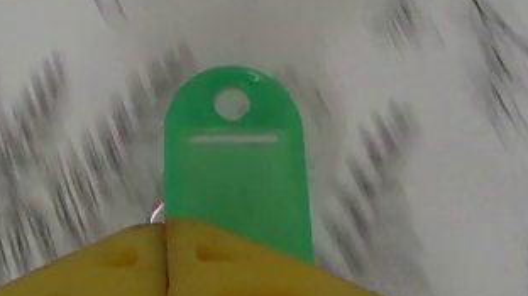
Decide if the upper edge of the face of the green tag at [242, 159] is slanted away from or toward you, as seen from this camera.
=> away
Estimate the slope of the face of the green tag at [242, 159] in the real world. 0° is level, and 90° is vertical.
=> 5°
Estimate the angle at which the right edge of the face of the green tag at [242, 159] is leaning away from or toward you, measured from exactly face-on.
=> away by 8°
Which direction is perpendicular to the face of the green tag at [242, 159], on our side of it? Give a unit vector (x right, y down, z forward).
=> [0.17, -0.19, -0.97]
